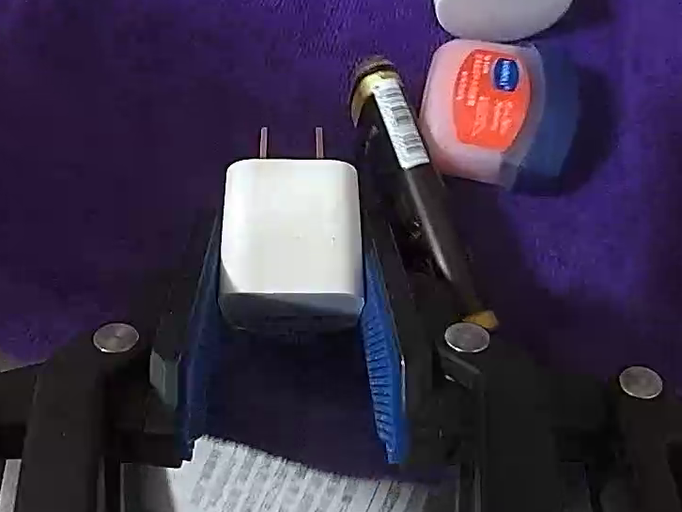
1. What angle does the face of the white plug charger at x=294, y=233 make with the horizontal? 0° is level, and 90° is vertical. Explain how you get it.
Normal (right, down, forward): x=0.02, y=-0.29, z=-0.96
Up: x=-0.05, y=-0.15, z=-0.99
Result: 9 degrees.
